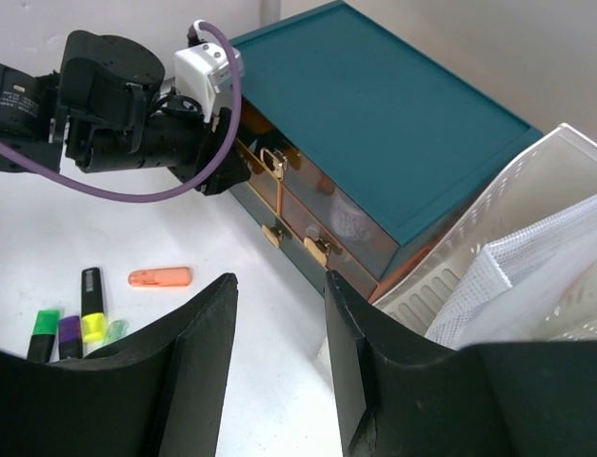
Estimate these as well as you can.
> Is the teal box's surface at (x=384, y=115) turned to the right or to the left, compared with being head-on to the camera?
Right.
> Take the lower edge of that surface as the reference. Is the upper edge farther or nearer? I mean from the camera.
Farther.
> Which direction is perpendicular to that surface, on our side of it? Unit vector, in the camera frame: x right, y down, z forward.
x=0.07, y=-0.53, z=-0.84
